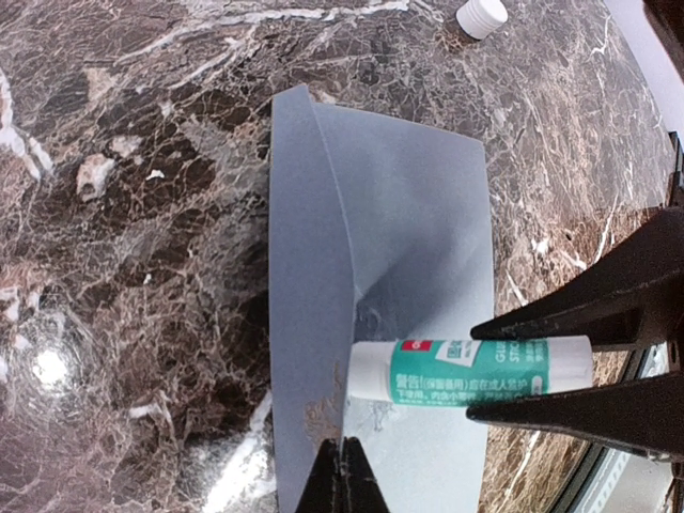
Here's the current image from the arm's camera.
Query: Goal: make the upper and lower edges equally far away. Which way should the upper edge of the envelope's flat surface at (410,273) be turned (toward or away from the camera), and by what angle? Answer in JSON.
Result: {"turn": "toward", "degrees": 2}
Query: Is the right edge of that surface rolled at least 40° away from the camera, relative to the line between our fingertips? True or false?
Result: False
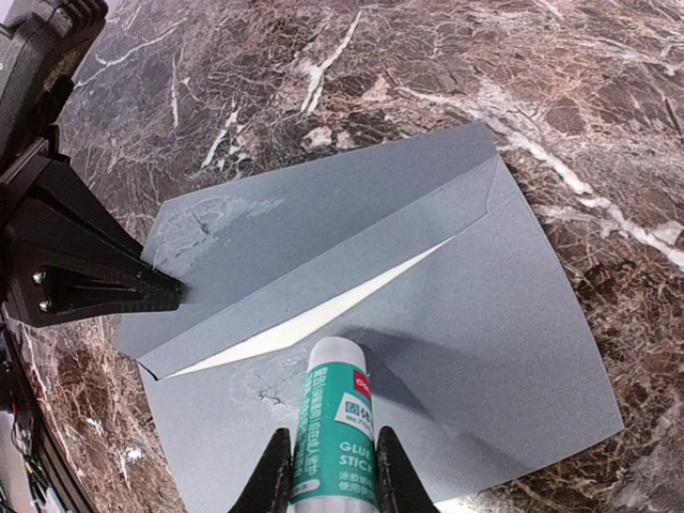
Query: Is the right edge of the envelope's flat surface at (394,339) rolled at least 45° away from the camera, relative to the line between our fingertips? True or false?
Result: False
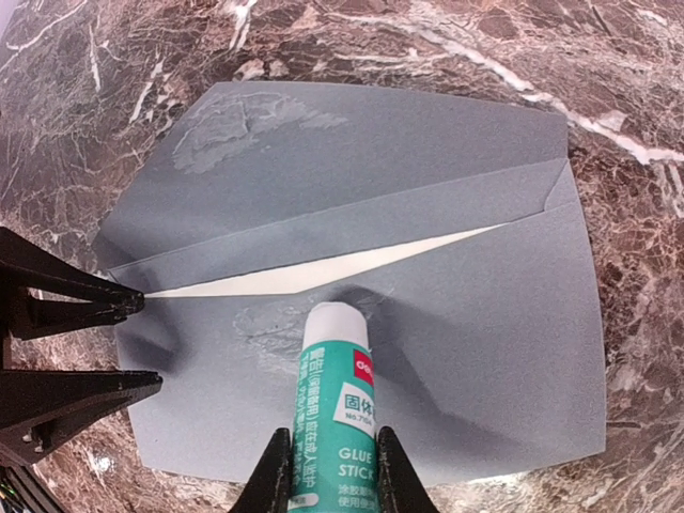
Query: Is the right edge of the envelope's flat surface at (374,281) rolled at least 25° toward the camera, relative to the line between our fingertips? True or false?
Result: False
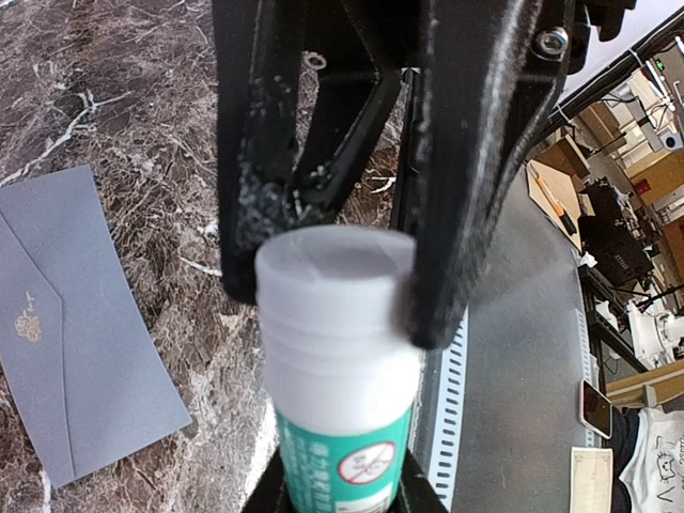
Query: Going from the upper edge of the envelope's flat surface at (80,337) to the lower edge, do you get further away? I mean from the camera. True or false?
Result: False
